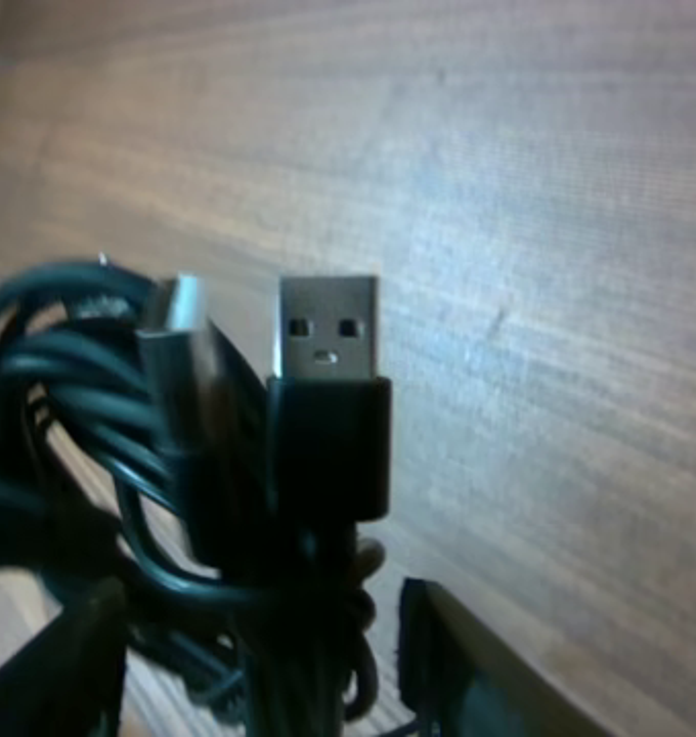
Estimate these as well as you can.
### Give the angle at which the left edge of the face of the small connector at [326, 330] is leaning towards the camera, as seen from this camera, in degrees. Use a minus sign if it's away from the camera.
-3

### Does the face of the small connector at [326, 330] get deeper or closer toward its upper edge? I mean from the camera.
deeper

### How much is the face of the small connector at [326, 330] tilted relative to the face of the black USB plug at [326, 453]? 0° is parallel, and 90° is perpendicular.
26 degrees

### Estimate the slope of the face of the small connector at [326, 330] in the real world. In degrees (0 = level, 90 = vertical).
35 degrees

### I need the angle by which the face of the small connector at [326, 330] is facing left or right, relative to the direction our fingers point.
left by 9 degrees

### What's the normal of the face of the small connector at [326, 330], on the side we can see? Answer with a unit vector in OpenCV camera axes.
[-0.02, -0.12, -0.99]

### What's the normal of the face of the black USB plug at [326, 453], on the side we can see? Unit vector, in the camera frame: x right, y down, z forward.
[0.01, 0.32, -0.95]

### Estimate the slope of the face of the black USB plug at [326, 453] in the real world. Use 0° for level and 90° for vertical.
49 degrees

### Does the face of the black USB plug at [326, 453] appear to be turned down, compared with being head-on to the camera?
yes

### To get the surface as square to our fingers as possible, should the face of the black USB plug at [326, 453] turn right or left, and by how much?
turn it right by 5 degrees

